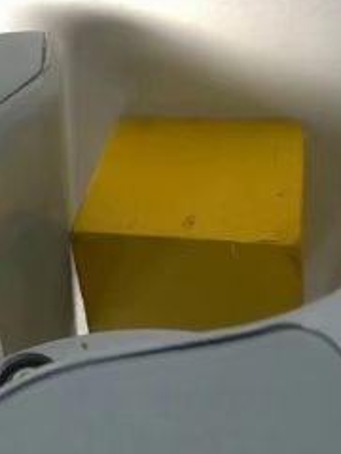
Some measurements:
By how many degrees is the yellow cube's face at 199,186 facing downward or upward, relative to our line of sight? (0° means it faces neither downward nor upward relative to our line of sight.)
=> up by 54 degrees
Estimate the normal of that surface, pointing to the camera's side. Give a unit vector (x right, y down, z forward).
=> x=-0.05, y=-0.77, z=-0.63
